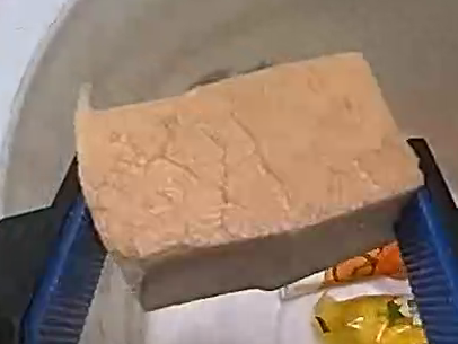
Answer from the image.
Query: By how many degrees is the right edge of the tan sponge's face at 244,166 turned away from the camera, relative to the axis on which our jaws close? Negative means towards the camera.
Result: 5
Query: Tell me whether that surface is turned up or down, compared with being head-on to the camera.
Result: up
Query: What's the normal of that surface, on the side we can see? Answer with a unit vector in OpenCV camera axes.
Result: [0.07, -0.40, -0.91]
